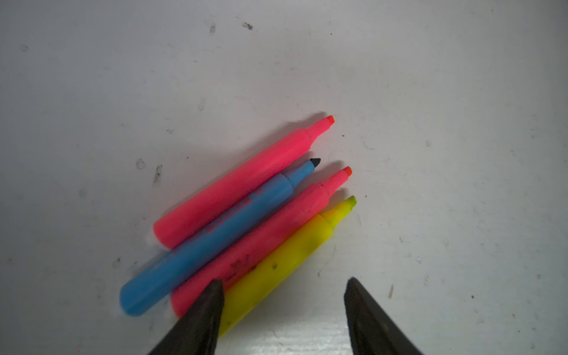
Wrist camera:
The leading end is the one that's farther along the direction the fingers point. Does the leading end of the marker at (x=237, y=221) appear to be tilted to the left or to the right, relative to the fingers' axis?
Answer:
right
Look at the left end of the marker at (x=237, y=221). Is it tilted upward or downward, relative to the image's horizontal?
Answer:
down
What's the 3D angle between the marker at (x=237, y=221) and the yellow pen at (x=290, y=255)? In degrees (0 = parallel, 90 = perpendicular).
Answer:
1°
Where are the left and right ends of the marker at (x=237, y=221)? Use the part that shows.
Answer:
(x=123, y=309) and (x=318, y=158)
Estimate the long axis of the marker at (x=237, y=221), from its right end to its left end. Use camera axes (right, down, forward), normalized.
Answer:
(-0.78, 0.56, -0.29)
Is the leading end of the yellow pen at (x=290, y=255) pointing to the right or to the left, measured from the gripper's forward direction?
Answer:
right
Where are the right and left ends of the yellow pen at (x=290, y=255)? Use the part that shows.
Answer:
(x=354, y=196) and (x=213, y=324)
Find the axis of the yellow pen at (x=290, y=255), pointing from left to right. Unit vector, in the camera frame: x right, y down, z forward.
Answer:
(0.78, -0.55, 0.30)
